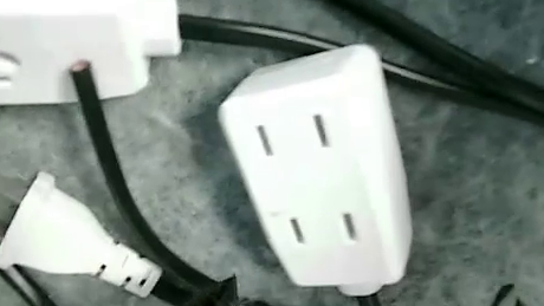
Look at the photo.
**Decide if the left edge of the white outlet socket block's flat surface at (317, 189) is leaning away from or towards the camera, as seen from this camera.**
away from the camera

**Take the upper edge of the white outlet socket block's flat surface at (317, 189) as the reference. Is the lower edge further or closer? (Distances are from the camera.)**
further

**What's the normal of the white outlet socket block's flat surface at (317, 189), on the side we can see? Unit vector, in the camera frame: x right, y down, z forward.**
(-0.26, 0.50, -0.82)

